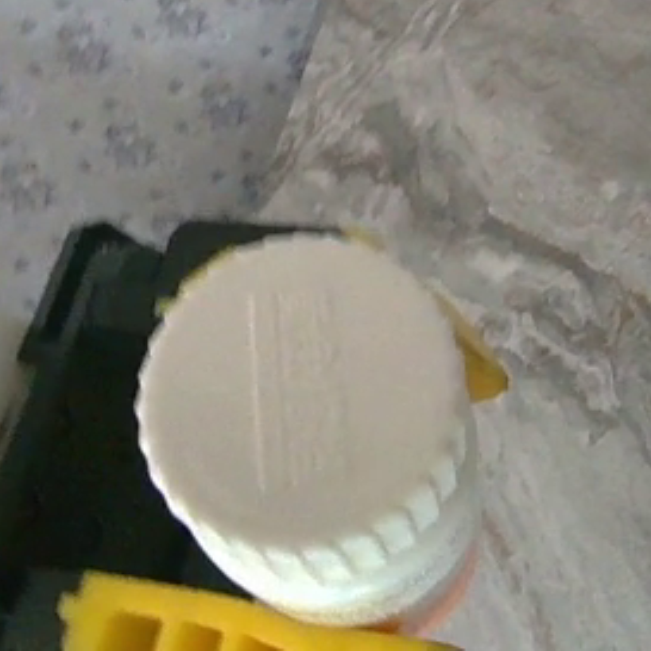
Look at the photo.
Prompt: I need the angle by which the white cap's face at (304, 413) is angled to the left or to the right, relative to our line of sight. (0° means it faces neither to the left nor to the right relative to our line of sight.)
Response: left by 10°

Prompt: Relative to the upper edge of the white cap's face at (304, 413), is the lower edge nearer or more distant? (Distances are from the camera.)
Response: nearer

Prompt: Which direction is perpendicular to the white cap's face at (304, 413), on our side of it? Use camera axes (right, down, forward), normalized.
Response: [-0.14, -0.35, -0.92]

